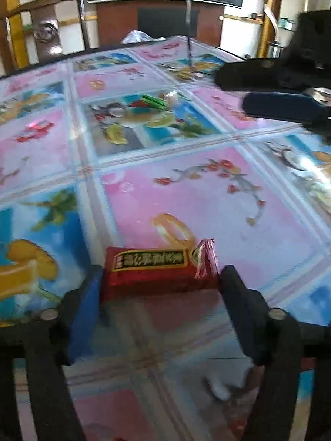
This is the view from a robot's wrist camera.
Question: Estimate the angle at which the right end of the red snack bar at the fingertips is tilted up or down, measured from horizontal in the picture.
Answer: Up by 4 degrees.

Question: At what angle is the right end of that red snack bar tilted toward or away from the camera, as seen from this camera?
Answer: Away by 4 degrees.

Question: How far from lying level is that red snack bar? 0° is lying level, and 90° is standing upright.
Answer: 2 degrees.

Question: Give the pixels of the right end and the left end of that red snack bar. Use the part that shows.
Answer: 218,267 and 99,275

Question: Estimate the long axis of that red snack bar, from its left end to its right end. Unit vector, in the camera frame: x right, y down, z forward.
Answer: (0.99, -0.05, 0.12)

